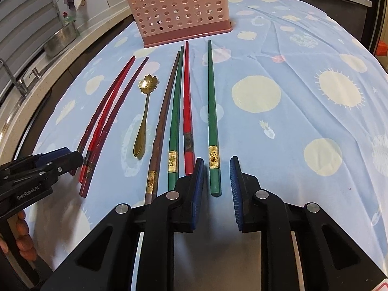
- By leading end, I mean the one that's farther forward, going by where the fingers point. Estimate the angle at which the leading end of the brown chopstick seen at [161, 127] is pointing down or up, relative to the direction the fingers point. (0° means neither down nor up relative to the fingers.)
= 35 degrees up
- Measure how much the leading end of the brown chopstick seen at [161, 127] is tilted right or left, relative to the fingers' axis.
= 4 degrees left
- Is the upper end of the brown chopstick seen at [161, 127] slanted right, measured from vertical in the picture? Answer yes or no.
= yes
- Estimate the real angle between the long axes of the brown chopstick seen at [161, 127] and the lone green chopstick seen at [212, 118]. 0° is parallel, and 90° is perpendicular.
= 1 degree
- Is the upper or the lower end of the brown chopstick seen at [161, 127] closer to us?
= the lower end
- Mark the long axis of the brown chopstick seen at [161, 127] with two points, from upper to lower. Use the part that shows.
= [180, 50] and [150, 205]
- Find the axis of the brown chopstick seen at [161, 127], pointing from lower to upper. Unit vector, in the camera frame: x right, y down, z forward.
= [0.03, -0.85, 0.53]
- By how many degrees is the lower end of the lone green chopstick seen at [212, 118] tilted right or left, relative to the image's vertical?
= 3 degrees right
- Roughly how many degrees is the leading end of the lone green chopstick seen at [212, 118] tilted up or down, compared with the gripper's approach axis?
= 36 degrees up
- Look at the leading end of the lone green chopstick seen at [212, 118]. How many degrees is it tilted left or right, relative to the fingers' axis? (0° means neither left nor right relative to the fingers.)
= 4 degrees left
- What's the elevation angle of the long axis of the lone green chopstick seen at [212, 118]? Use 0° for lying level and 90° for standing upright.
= 1 degree
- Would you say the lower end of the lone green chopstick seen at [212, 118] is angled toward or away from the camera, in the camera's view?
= toward the camera
